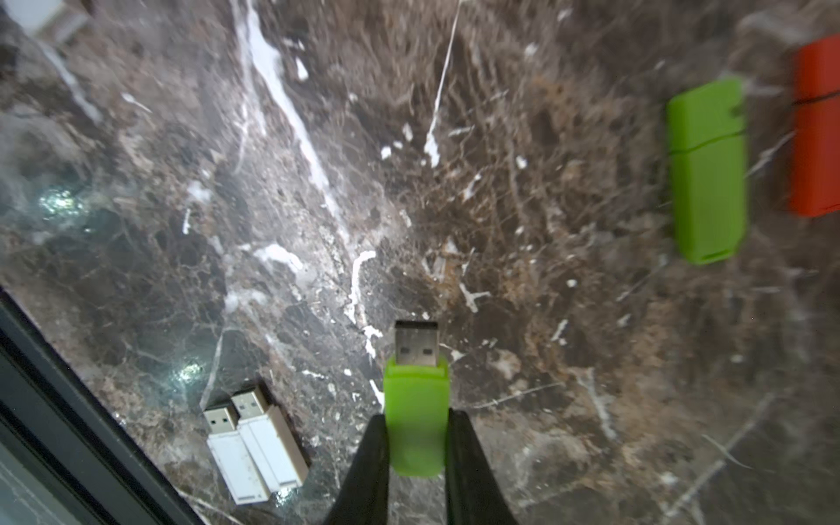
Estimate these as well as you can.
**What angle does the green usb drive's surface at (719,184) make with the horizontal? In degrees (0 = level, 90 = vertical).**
2°

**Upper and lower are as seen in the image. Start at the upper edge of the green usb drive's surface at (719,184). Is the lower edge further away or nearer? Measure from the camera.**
Further away

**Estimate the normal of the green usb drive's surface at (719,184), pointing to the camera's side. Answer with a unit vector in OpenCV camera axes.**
(-0.04, 0.29, -0.96)

